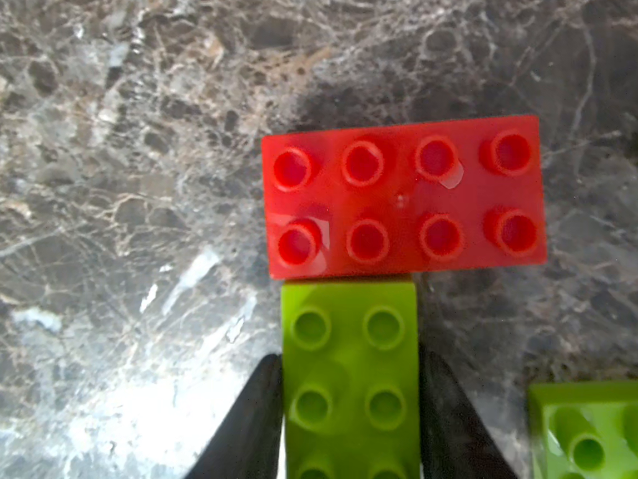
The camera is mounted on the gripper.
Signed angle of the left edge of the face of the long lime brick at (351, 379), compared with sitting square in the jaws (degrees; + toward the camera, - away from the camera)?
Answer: -3
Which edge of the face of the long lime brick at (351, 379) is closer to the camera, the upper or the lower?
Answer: the upper edge
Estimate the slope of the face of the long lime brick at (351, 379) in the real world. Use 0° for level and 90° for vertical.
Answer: 4 degrees
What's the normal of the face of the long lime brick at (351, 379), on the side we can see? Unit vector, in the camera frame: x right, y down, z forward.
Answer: (-0.14, 0.13, -0.98)
